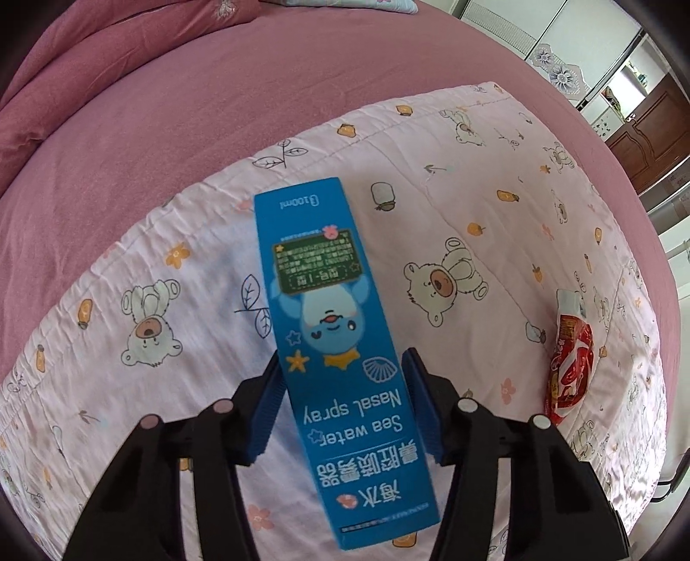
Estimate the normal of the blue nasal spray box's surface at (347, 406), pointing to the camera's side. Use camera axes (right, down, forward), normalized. (0.06, -0.43, -0.90)
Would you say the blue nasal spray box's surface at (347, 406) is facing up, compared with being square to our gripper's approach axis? Yep.
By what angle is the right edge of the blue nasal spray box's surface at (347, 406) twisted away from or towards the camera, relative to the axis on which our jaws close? Away by 3°.
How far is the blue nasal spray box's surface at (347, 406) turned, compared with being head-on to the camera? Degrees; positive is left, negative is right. -4
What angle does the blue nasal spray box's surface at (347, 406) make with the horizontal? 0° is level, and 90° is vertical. 7°.
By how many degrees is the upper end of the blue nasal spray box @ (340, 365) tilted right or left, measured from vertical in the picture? Left by 14°.
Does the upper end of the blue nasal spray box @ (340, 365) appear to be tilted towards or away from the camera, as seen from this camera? Away.
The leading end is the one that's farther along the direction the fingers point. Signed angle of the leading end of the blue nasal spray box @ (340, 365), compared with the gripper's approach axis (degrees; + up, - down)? 53
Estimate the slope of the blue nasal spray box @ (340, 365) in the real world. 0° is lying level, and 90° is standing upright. 6°.
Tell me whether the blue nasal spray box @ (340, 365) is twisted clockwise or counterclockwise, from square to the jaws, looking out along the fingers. Counterclockwise.
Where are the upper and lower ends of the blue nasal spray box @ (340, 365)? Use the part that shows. (298, 184) and (389, 540)
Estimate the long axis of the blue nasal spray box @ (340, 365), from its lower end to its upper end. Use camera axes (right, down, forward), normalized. (-0.24, -0.89, 0.39)
